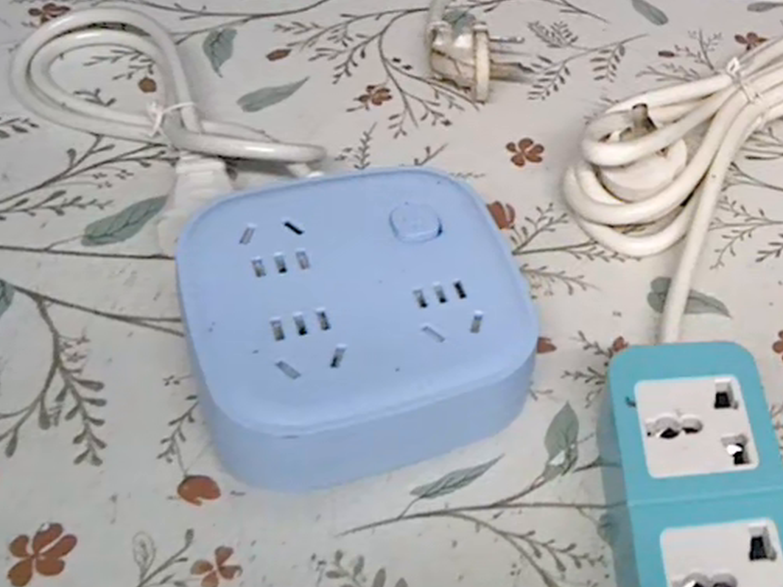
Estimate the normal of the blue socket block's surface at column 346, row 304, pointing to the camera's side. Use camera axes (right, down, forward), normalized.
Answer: [0.03, -0.68, -0.73]
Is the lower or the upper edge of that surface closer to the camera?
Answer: The lower edge.
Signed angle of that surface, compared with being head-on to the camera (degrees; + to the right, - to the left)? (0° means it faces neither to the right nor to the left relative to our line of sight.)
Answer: 0
